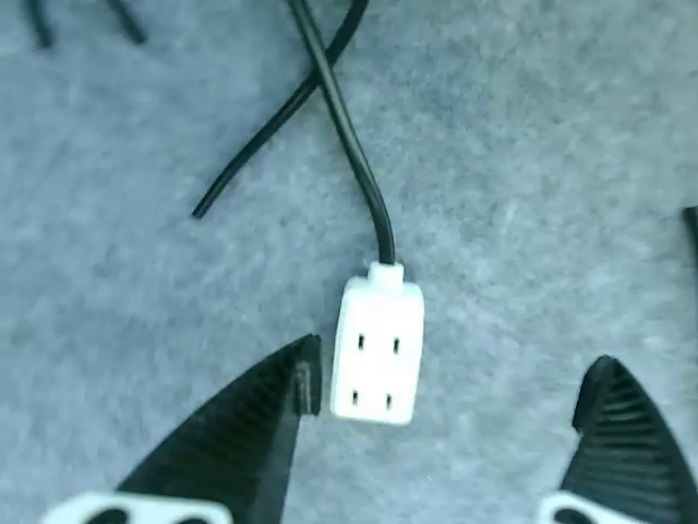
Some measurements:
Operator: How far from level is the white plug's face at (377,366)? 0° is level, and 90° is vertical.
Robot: 8°.
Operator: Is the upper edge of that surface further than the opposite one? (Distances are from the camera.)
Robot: No.
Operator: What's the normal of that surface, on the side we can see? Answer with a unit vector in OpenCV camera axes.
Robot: [-0.02, 0.21, -0.98]
